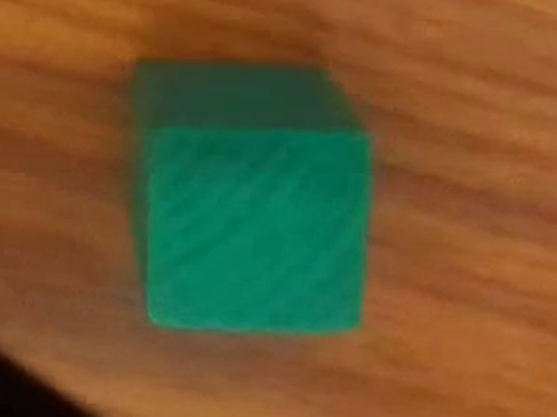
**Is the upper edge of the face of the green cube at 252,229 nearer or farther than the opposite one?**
Nearer

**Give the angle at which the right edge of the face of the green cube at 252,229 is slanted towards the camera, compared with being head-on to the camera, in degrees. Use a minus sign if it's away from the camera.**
-7

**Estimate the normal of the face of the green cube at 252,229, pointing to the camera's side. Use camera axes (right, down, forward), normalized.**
[0.12, 0.39, -0.91]

